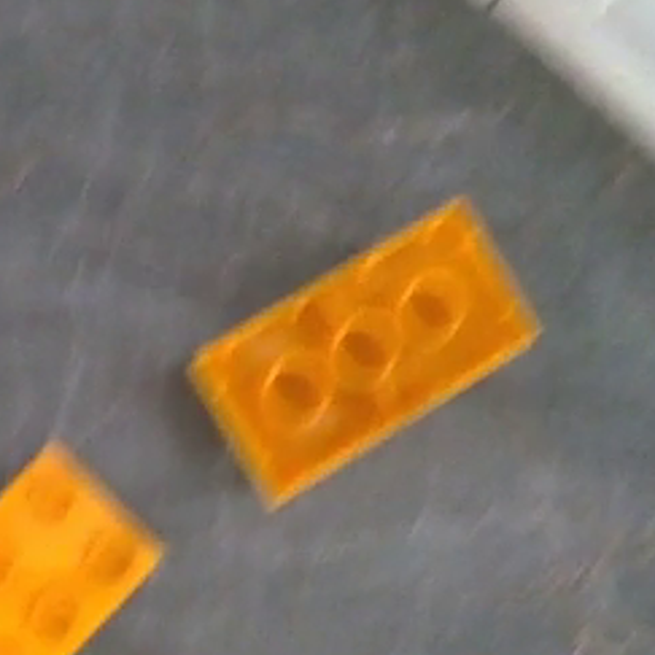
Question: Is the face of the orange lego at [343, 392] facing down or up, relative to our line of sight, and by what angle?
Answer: up by 8°

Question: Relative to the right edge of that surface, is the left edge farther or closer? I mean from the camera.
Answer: closer

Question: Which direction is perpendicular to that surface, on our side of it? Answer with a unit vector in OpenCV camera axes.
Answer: [0.37, -0.18, -0.91]

